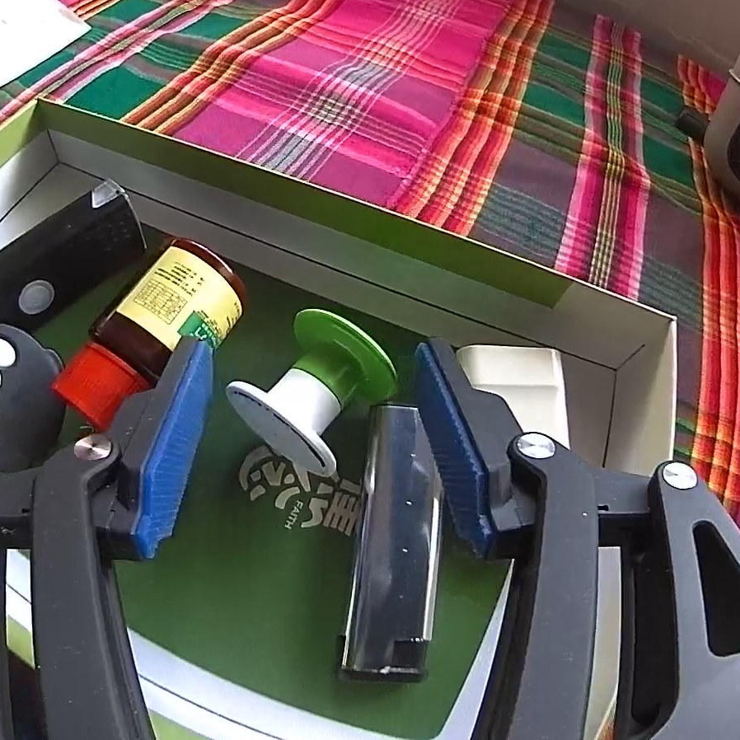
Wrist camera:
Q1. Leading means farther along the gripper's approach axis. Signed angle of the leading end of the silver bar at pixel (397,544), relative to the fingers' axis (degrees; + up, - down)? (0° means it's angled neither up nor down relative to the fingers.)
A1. 33

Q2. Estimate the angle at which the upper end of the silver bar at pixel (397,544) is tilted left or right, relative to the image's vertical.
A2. right by 2°

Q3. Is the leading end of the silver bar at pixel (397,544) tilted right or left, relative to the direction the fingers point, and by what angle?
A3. right by 5°

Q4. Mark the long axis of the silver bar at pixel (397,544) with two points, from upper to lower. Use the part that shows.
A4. (399,404) and (389,681)

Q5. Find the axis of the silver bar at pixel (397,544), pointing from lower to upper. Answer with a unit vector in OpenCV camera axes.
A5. (0.01, -0.90, 0.43)

